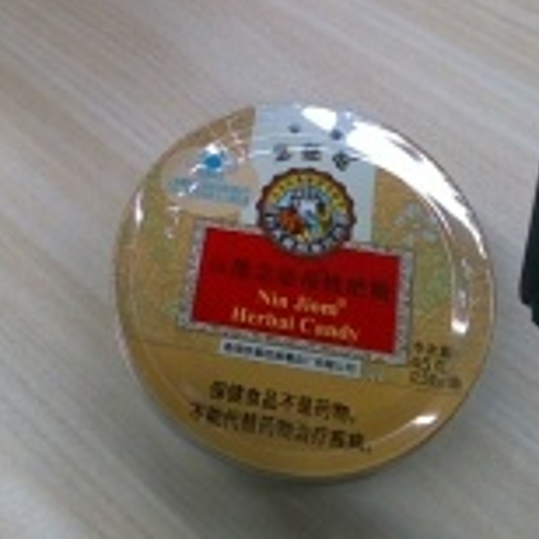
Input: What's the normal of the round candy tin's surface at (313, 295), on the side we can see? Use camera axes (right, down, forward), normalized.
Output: x=0.08, y=-0.26, z=-0.96
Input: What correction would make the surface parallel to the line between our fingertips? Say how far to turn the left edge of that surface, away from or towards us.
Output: turn it 3° towards us
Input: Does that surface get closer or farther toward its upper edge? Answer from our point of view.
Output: farther
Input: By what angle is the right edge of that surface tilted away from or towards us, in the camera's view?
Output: 8° away
